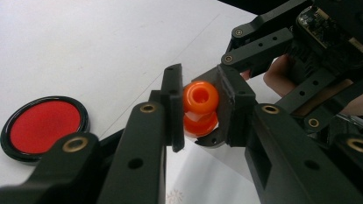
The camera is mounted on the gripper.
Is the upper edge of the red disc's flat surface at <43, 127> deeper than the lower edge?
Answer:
yep
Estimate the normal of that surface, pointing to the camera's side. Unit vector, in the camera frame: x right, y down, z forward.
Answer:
(0.14, -0.59, -0.79)
